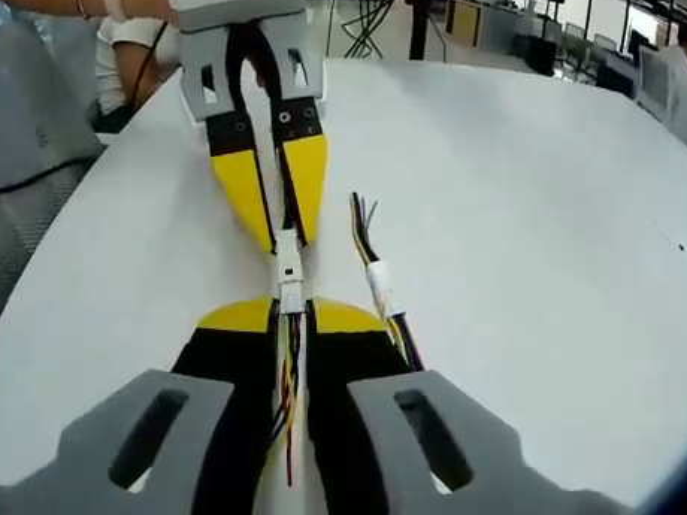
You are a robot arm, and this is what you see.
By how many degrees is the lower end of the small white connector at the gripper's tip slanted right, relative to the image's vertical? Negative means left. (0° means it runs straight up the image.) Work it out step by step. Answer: Ends: lower (293,313); upper (285,229)
Result: 5
